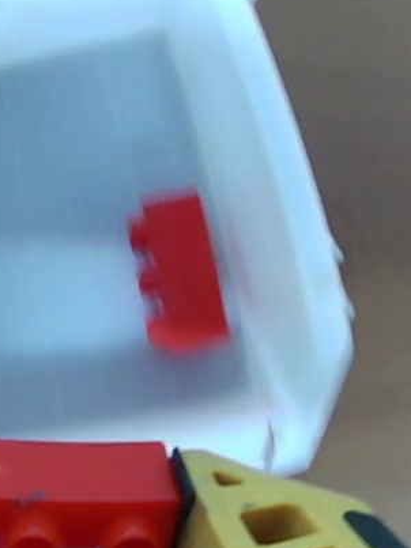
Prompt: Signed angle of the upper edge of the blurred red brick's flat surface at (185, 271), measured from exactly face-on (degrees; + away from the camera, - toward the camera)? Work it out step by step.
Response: Normal (right, down, forward): x=0.12, y=-0.08, z=-0.99
Result: 5

